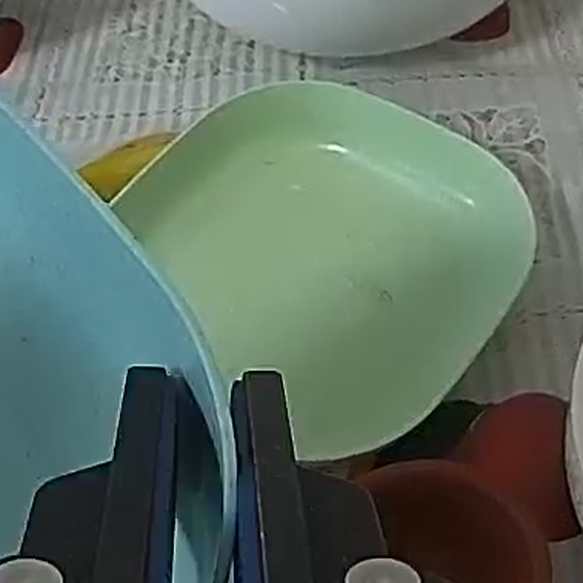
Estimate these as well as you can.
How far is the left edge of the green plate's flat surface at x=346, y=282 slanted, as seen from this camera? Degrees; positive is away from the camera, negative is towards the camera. 4
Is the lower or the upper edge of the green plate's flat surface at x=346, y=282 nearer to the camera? lower
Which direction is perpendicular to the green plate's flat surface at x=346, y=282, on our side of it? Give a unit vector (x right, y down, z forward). (-0.10, -0.57, -0.82)
